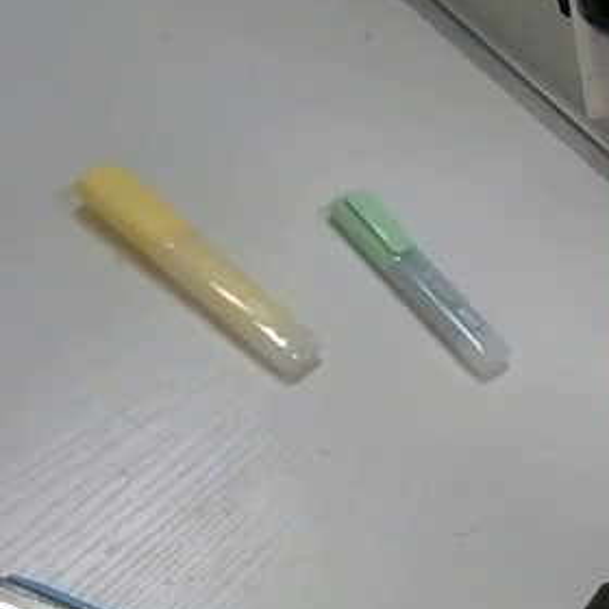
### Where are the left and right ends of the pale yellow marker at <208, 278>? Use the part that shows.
<88, 170> and <310, 370>

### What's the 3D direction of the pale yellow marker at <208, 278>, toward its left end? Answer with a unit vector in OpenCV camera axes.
x=-0.69, y=-0.67, z=0.28

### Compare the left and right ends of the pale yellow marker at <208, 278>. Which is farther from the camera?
Left

